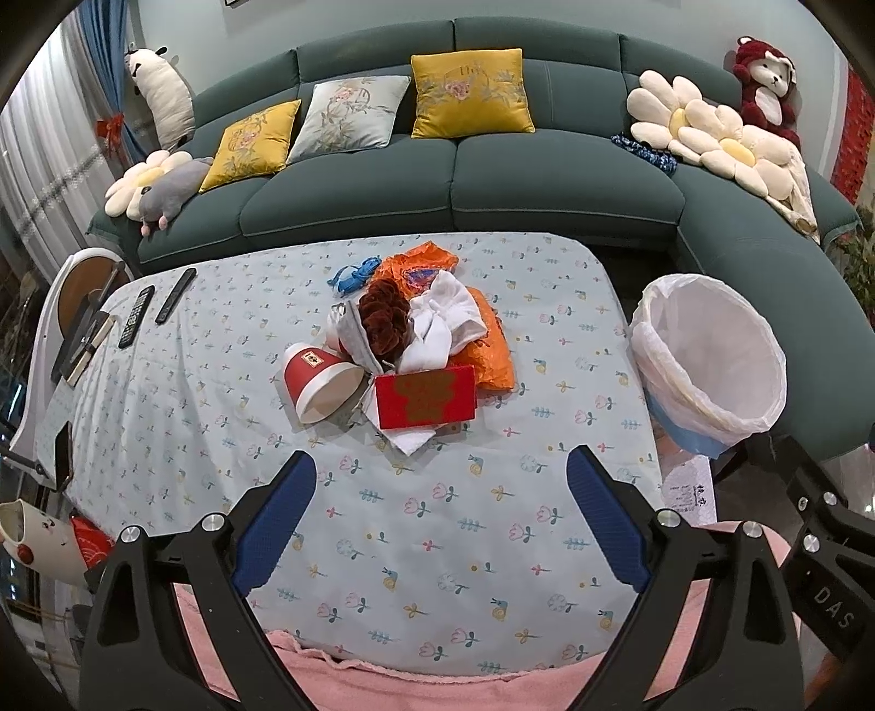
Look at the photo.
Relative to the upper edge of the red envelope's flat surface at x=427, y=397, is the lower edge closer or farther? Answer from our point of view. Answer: Farther.
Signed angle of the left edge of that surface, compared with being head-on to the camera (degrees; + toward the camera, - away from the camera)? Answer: 2
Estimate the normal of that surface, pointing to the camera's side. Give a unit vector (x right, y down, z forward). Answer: (0.06, 0.24, -0.97)
